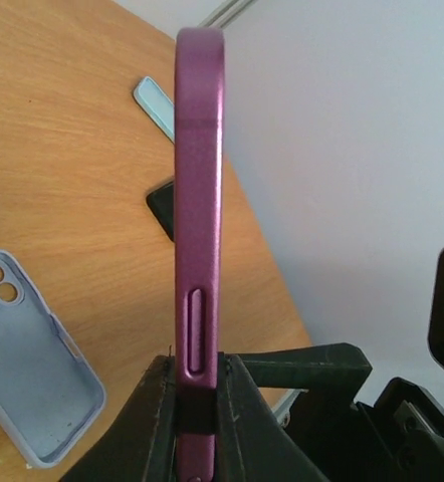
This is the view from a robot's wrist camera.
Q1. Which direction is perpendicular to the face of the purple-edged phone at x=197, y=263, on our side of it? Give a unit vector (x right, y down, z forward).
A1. [0.03, 0.25, -0.97]

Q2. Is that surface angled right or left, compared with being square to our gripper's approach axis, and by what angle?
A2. Left by 1°

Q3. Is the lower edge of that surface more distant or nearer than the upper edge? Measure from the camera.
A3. More distant

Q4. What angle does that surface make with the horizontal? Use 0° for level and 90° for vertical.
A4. 69°

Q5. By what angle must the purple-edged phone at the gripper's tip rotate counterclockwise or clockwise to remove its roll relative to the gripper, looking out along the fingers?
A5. 0°

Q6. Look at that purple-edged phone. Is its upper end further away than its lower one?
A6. Nope

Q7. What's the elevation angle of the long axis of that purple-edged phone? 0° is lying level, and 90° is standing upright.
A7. 33°

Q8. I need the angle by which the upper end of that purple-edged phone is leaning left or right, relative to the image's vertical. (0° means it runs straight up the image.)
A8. Right by 1°

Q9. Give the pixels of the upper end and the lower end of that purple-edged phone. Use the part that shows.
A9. x=200, y=28 and x=194, y=481

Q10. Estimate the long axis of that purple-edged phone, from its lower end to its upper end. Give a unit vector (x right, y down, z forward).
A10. [0.03, -0.97, -0.24]

